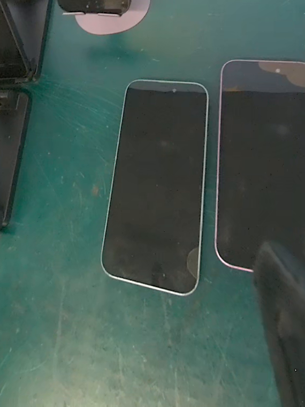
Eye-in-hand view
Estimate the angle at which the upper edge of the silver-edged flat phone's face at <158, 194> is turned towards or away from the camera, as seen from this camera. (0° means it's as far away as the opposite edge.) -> 9 degrees away from the camera
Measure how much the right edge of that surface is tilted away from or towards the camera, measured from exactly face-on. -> 7 degrees towards the camera
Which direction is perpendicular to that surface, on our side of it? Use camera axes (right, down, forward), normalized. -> x=-0.14, y=-0.13, z=-0.98
